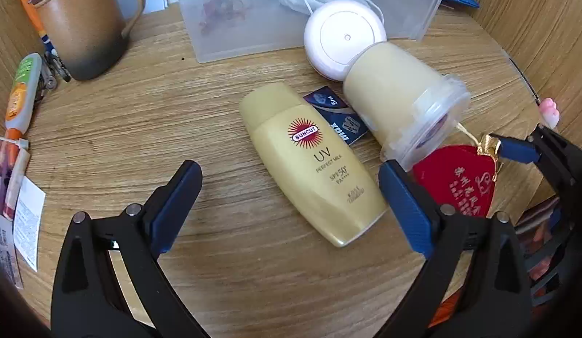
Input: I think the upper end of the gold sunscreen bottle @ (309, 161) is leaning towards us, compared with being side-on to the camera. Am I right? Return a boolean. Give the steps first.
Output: Ends: upper (257, 87); lower (363, 233)
Axis, lower to upper (right, down, forward): (-0.53, -0.80, 0.27)
Result: false
